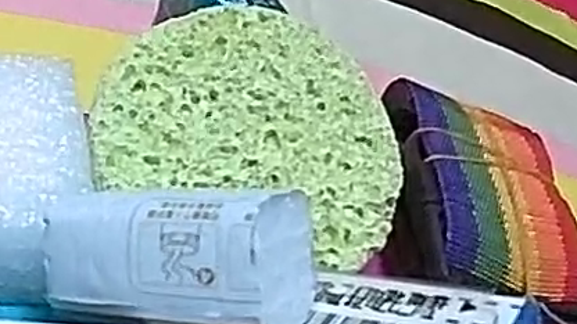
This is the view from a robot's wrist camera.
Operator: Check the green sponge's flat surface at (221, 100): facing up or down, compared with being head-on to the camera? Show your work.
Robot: Normal (right, down, forward): (0.36, -0.36, -0.86)
Result: up
